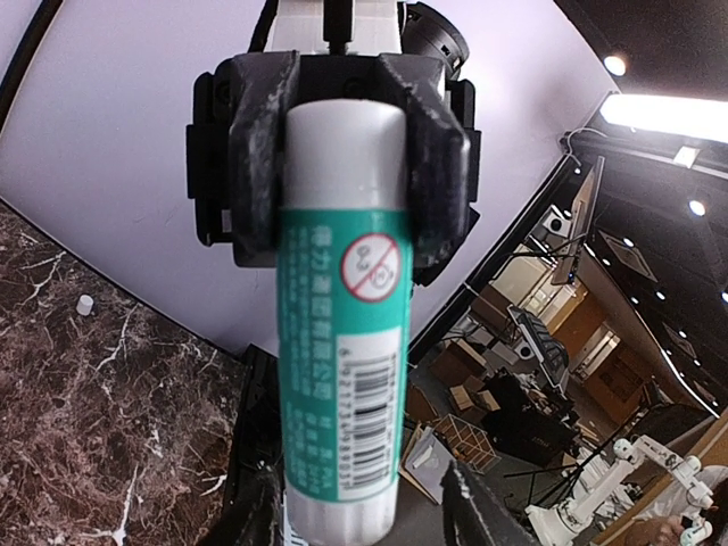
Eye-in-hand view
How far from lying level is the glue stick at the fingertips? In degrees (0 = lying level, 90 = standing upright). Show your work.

Ends: lower 339,545; upper 348,100
Axis, upper to lower (right, down, forward): (-0.03, 0.99, 0.16)
Up: (0.60, -0.77, -0.24)
Result: 54°

